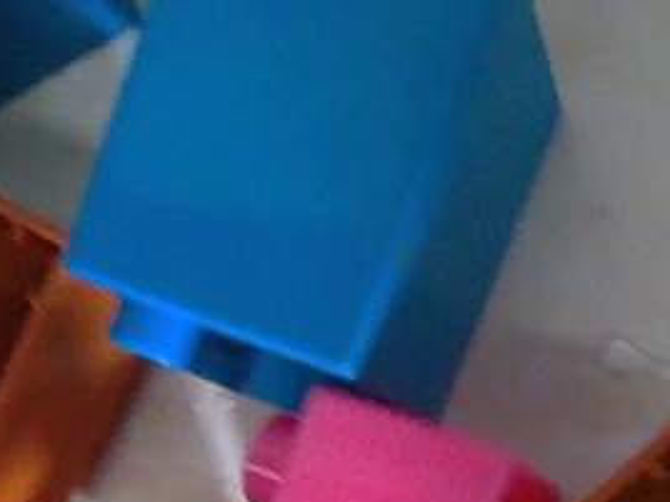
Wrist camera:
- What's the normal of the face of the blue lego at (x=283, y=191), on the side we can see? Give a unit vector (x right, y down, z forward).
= x=-0.31, y=-0.30, z=-0.90
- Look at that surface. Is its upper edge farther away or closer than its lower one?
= farther away
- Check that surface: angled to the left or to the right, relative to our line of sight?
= to the left
